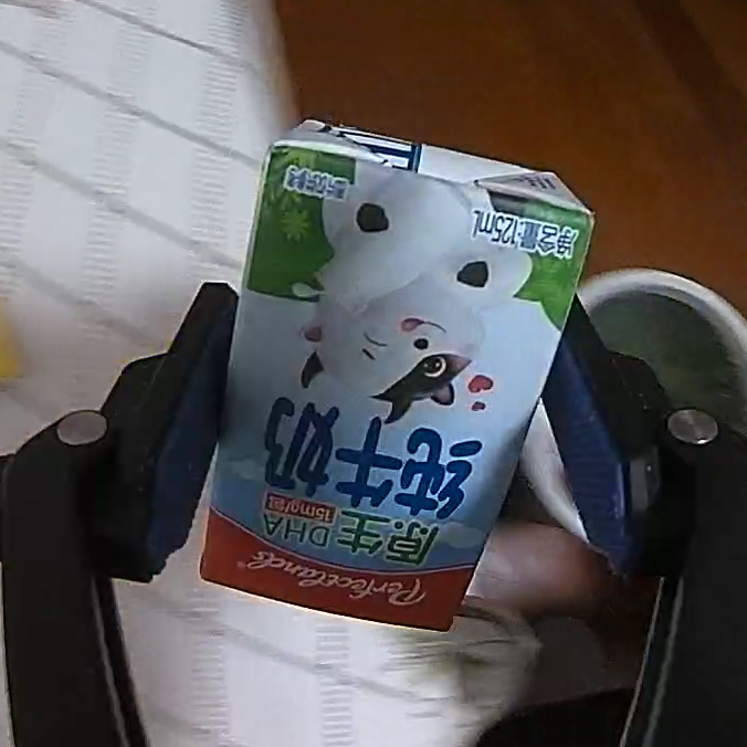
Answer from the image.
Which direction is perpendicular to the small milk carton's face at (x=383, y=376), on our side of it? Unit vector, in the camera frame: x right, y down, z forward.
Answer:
x=-0.06, y=0.40, z=-0.91
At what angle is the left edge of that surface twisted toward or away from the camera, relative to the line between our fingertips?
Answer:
Away by 3 deg.
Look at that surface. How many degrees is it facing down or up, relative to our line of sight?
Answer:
Down by 24 deg.
